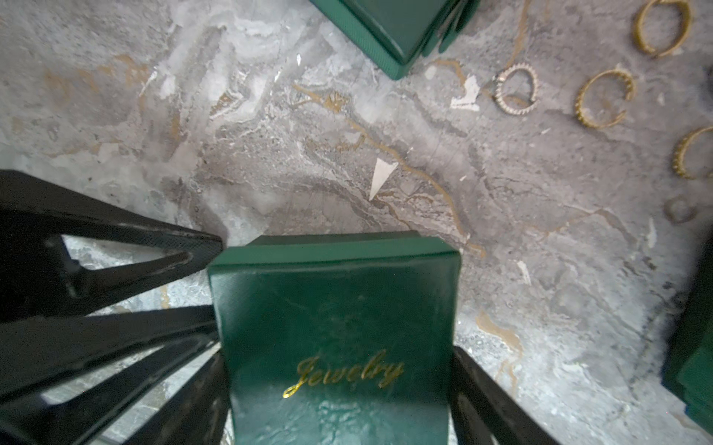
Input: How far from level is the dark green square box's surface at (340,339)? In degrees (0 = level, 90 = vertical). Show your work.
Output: Normal (right, down, forward): [0.10, 0.22, -0.97]
Up: [-0.04, 0.23, -0.97]
Result: 8°.
